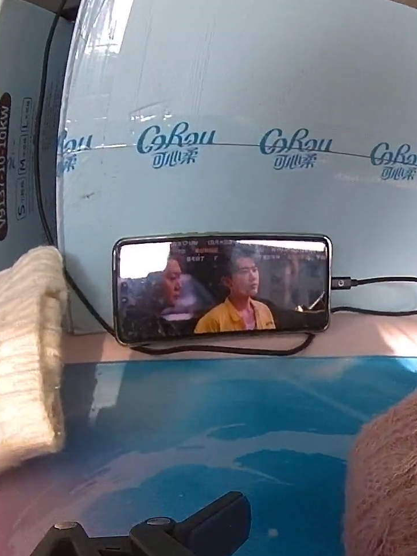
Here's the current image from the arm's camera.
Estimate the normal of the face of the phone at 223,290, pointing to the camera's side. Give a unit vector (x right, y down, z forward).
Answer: [0.07, -0.01, -1.00]
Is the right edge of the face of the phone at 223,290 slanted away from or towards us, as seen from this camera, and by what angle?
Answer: 6° away
